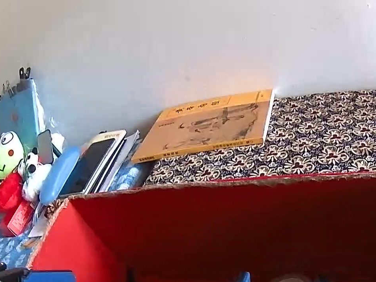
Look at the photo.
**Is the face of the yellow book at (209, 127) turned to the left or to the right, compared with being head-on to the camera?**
left

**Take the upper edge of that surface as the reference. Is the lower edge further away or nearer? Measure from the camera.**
nearer

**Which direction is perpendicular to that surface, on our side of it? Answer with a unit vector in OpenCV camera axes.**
x=-0.37, y=-0.80, z=-0.48

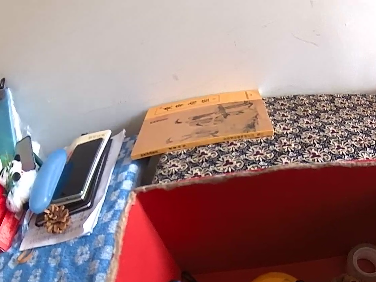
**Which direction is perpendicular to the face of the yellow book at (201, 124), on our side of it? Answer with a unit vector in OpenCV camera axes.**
x=-0.25, y=-0.79, z=-0.55

